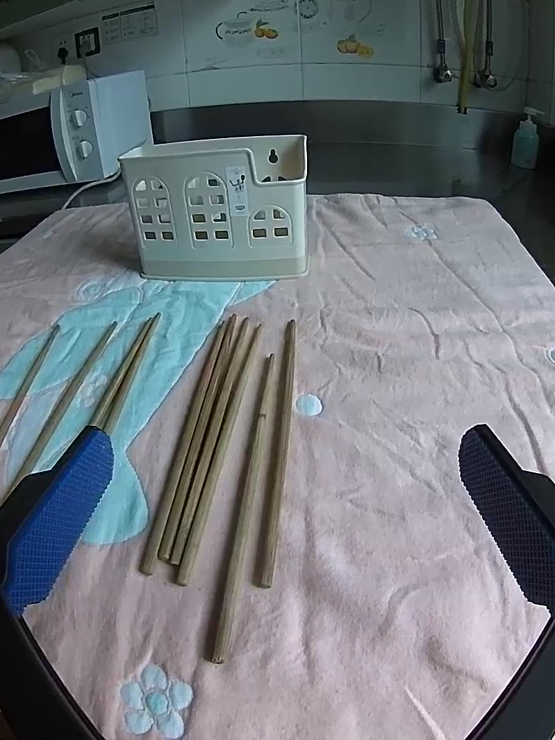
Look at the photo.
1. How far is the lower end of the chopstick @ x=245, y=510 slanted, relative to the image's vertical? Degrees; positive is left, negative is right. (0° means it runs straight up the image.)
10
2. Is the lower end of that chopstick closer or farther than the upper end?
Closer
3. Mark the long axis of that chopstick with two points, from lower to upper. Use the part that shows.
x=218, y=663 and x=272, y=354
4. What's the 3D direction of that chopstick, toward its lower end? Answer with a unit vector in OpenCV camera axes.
(-0.11, 0.69, -0.72)
